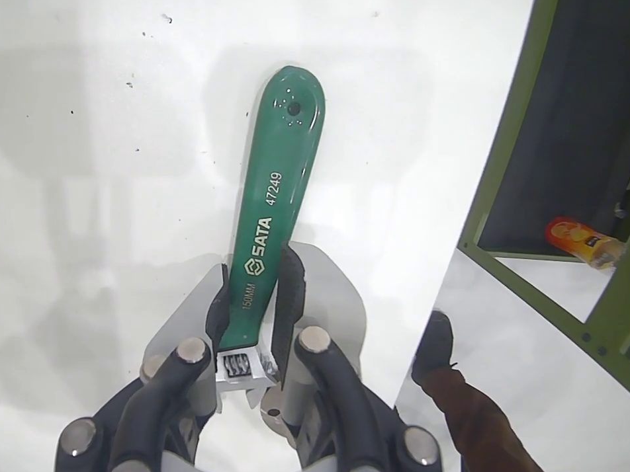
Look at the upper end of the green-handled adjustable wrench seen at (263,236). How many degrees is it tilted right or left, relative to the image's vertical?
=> Right by 13 degrees.
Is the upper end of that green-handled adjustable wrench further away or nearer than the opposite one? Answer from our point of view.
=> Nearer.
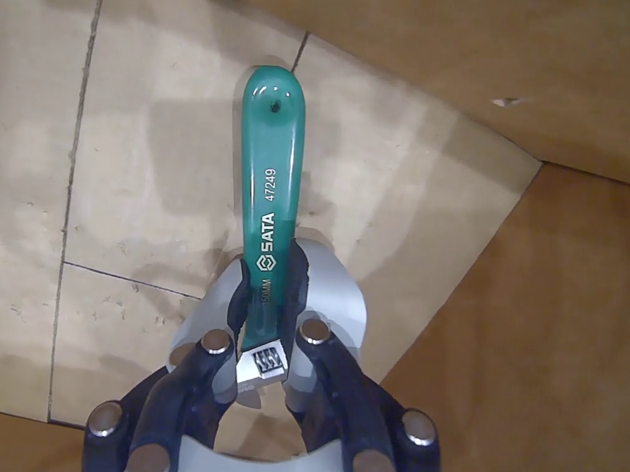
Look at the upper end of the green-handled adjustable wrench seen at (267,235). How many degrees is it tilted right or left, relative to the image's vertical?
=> Right by 3 degrees.
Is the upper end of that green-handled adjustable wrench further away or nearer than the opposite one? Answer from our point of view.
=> Nearer.
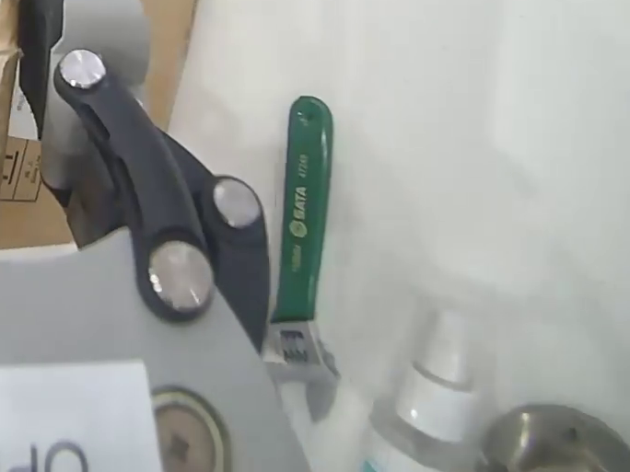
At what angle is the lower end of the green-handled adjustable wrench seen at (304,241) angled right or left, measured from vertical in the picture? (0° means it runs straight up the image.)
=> Left by 4 degrees.
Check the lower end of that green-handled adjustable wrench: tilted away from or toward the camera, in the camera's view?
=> Away.
